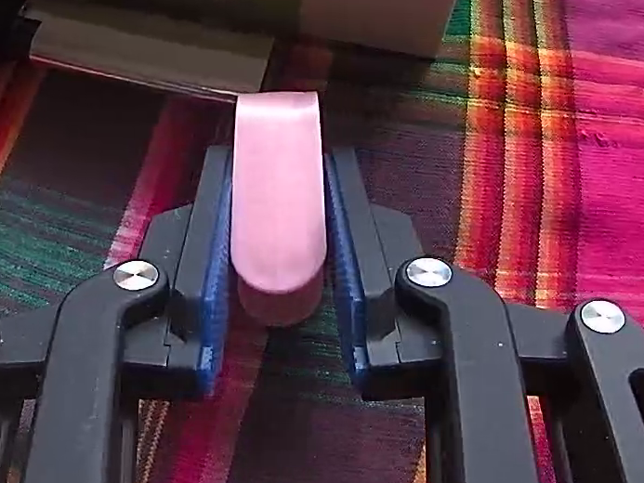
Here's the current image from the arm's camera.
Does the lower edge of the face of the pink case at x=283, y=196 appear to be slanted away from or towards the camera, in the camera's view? towards
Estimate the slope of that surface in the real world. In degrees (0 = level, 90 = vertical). 4°
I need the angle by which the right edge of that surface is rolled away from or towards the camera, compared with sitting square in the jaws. 0°
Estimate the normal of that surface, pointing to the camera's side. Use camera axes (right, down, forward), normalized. [0.08, -0.34, -0.94]
